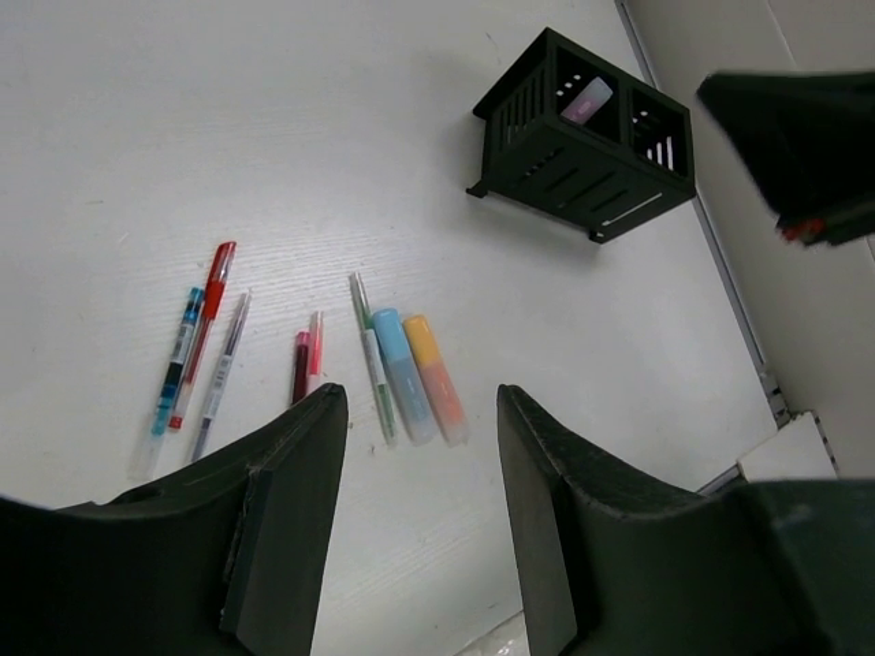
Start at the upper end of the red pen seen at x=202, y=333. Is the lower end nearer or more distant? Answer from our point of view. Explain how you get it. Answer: Ends: lower x=174, y=429; upper x=229, y=240
Axis, upper to lower (right, down, forward): (-0.15, 0.94, -0.30)
Result: Nearer.
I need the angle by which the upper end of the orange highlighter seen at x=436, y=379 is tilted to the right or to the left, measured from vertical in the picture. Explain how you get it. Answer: Ends: upper x=411, y=317; lower x=462, y=443
Result: To the left by 22°.
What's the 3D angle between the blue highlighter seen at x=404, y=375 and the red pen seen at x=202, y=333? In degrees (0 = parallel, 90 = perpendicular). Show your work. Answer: Ends: upper x=383, y=309; lower x=426, y=442
Axis, lower to upper (right, down, forward): (-0.31, -0.95, -0.04)
Other ends: upper x=229, y=240; lower x=174, y=429
Other axis, lower to upper: (0.15, -0.94, 0.30)
Result: 33°.
